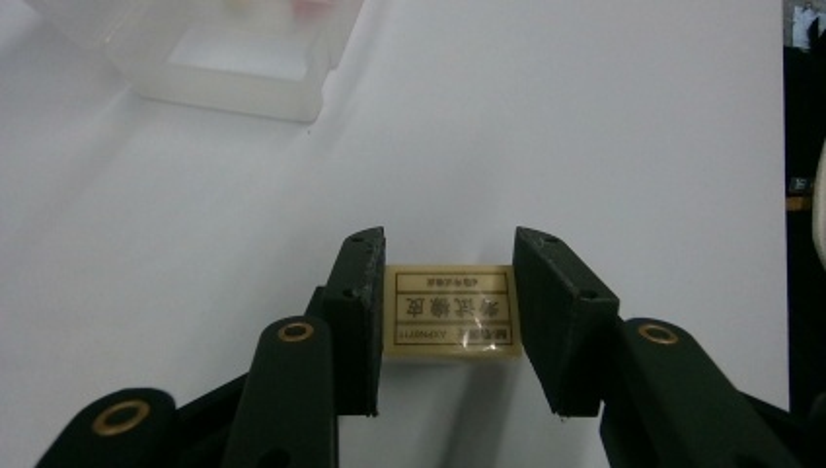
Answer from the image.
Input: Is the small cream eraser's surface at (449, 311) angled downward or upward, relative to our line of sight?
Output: upward
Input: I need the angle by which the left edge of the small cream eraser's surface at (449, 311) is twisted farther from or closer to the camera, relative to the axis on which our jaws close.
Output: closer to the camera by 2°
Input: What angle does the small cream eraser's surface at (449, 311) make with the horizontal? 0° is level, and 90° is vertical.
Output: 5°
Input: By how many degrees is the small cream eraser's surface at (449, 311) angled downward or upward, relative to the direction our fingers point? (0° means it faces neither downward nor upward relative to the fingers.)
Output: upward by 39°
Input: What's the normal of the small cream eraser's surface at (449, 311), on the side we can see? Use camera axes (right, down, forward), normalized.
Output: x=0.03, y=-0.37, z=-0.93
